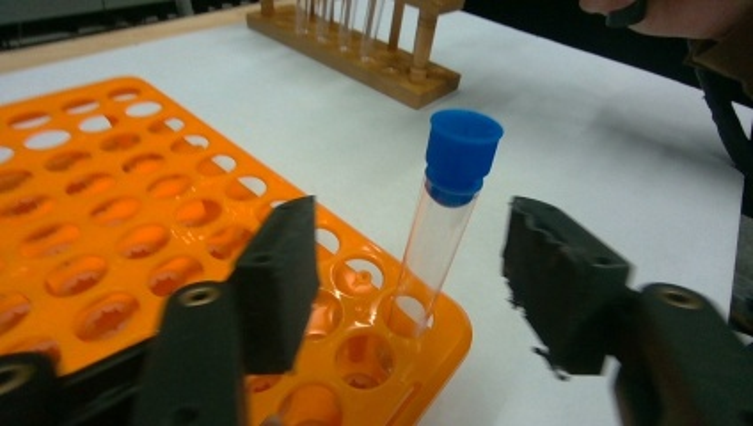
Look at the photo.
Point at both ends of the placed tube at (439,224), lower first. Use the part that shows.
(403,335) and (475,112)

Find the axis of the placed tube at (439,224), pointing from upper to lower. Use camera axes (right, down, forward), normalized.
x=-0.13, y=0.75, z=0.64

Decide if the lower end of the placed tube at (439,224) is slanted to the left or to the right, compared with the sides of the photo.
Left.

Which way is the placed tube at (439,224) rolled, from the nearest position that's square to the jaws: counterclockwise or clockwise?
CW.

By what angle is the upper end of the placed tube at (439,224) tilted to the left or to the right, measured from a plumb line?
1 degree right.

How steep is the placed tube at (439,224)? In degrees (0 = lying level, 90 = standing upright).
86 degrees.

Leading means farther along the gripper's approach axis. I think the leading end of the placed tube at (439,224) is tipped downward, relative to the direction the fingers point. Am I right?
Yes.

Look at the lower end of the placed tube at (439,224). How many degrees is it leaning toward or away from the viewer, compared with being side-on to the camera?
44 degrees away.

